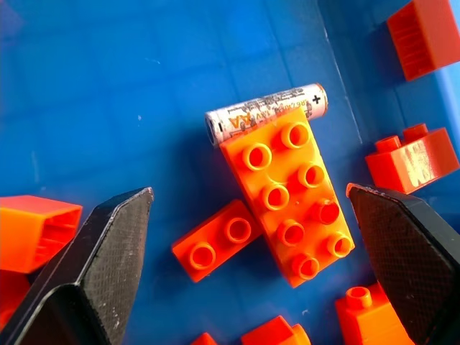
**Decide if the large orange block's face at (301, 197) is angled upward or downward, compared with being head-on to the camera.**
Downward.

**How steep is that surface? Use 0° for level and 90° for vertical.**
8°.

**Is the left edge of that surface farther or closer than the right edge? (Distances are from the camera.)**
Closer.

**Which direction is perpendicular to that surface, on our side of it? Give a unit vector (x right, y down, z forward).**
x=0.20, y=0.08, z=-0.98

